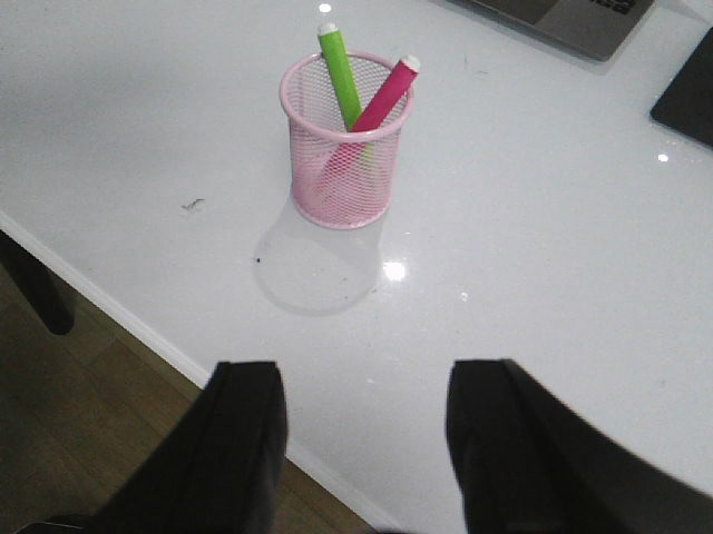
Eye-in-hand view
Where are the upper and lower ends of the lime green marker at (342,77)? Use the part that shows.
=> (327,22) and (356,128)
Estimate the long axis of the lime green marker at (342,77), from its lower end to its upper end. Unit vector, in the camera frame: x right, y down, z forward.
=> [-0.26, -0.82, -0.50]
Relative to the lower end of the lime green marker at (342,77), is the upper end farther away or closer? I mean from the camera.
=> closer
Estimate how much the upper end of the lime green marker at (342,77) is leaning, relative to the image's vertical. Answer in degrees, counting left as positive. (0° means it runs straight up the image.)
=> 16
